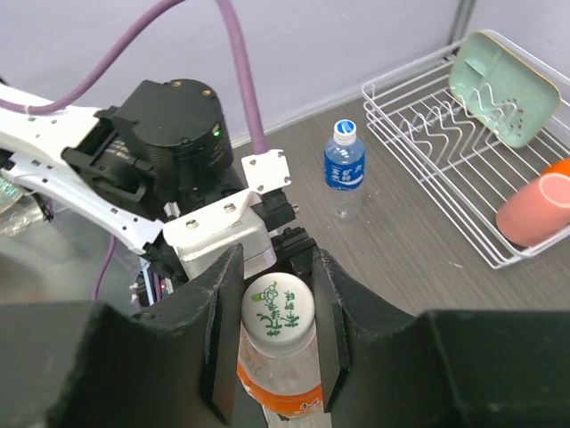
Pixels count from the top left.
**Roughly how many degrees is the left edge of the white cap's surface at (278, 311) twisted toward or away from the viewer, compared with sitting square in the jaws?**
4° away from the viewer

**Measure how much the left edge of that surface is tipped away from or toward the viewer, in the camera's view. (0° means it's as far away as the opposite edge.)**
5° away from the viewer

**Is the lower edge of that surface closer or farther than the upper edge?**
closer

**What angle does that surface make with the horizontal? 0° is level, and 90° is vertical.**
4°

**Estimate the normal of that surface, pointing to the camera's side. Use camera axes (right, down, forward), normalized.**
(-0.07, -0.45, -0.89)

